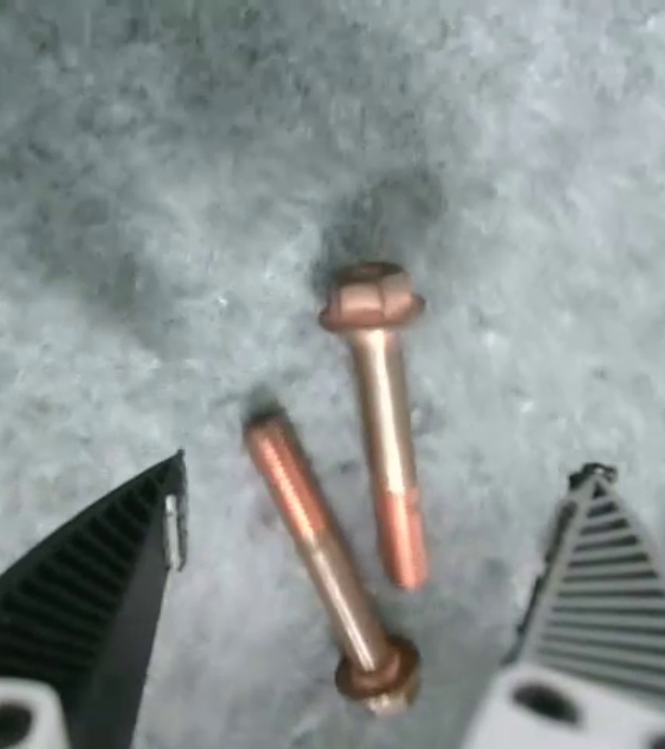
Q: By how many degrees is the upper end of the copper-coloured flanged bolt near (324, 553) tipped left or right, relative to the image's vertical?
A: 25 degrees left
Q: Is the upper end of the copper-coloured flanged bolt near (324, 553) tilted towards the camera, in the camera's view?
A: yes
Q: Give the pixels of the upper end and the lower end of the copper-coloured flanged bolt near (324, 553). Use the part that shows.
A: (259, 416) and (398, 711)
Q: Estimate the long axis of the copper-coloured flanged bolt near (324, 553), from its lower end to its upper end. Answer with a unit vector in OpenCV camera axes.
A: x=-0.37, y=-0.87, z=-0.33
